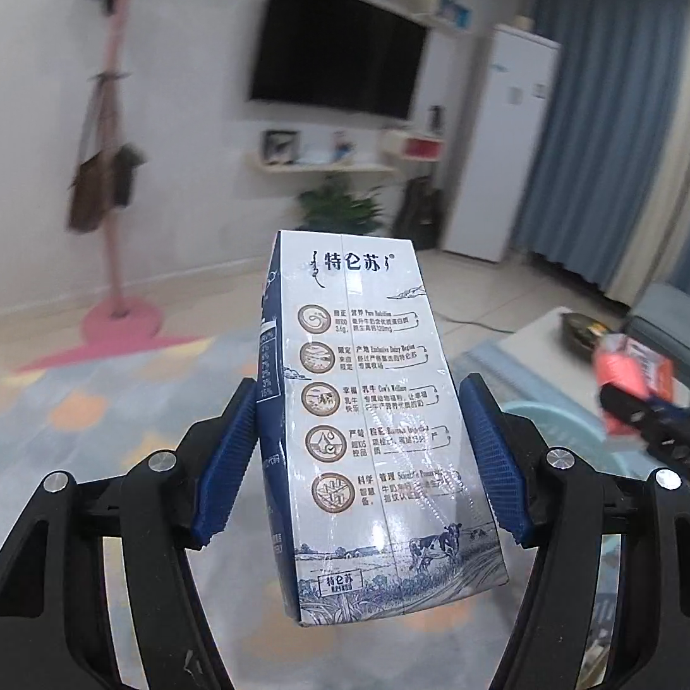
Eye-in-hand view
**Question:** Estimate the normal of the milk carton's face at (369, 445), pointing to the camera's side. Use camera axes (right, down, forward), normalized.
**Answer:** [0.17, -0.49, -0.85]

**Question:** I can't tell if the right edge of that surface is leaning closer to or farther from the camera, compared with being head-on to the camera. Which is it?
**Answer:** Farther.

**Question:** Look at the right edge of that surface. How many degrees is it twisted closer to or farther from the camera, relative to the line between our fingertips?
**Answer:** Farther by 11 degrees.

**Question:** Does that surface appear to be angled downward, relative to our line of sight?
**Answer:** No.

